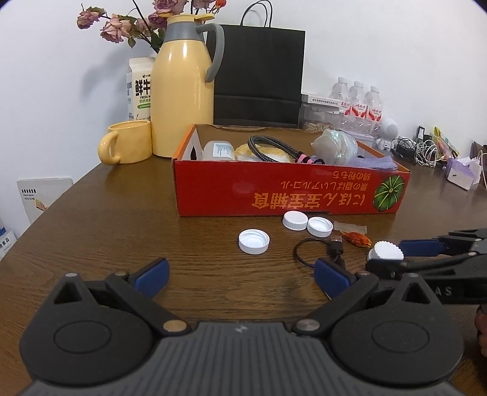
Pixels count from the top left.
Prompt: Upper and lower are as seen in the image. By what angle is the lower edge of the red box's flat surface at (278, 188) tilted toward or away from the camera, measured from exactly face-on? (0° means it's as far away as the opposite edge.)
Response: 30 degrees away

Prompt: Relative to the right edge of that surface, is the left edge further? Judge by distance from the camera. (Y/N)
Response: N

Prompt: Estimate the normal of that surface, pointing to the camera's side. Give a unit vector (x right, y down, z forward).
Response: [0.11, 0.52, -0.85]

